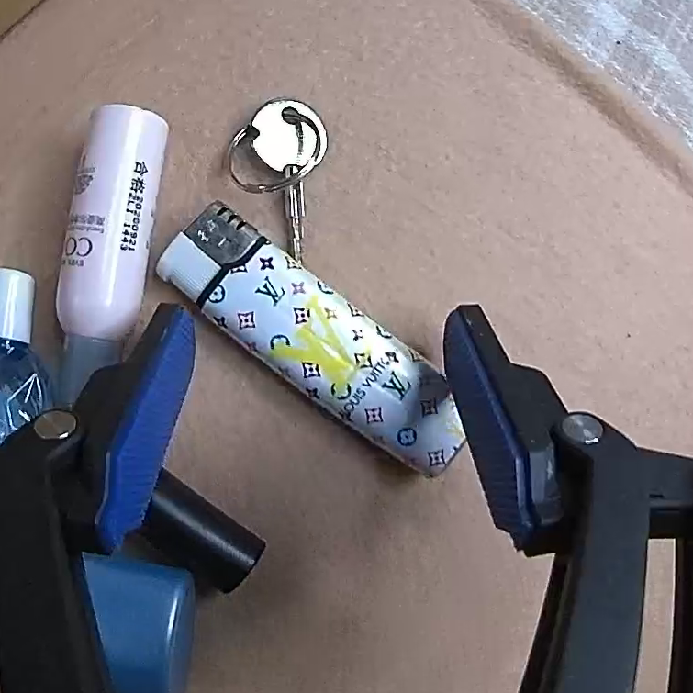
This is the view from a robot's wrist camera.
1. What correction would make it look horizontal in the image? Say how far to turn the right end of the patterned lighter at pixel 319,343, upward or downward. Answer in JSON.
{"turn": "up", "degrees": 38}
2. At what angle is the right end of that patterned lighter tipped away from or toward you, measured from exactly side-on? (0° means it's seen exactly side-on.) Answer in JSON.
{"direction": "away", "degrees": 1}
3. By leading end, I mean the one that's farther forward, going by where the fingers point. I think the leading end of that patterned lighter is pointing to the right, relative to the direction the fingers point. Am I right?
No.
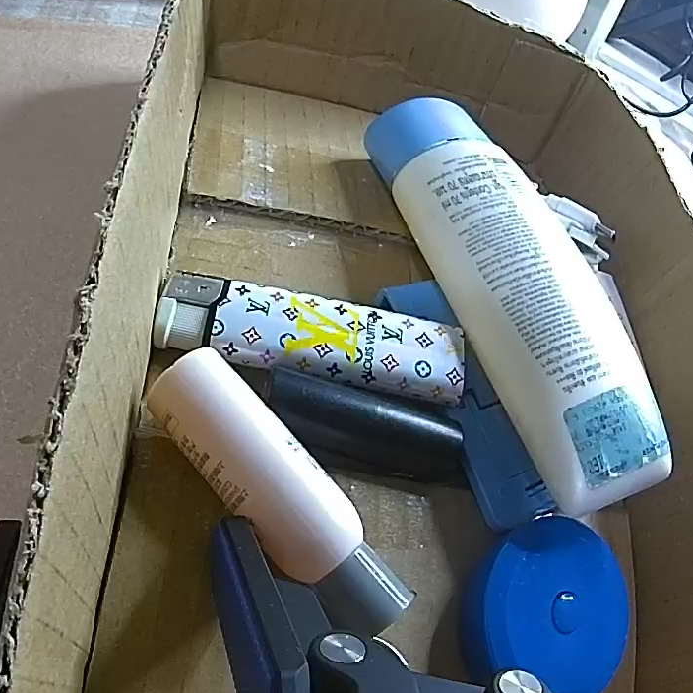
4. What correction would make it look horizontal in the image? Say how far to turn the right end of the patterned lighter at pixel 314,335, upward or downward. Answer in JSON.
{"turn": "up", "degrees": 12}
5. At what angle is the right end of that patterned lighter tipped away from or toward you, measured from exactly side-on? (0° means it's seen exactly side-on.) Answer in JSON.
{"direction": "away", "degrees": 3}
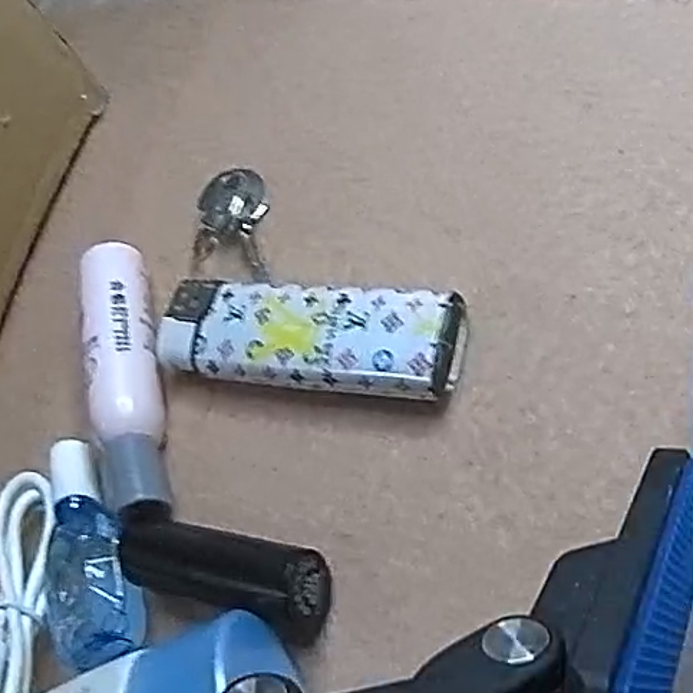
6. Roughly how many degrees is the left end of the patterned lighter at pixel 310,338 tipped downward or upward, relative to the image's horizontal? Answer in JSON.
{"direction": "up", "degrees": 5}
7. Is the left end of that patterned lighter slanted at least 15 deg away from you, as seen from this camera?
Yes.
